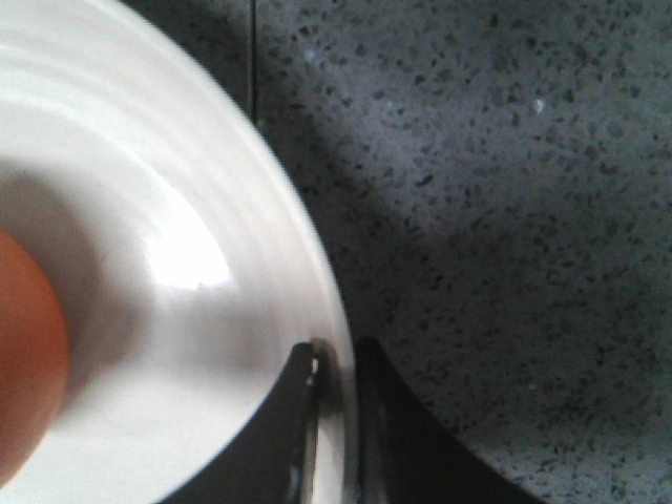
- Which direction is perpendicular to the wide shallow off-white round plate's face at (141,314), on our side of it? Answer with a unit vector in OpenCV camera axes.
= [-0.07, 0.21, -0.97]
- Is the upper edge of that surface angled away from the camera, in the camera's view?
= no
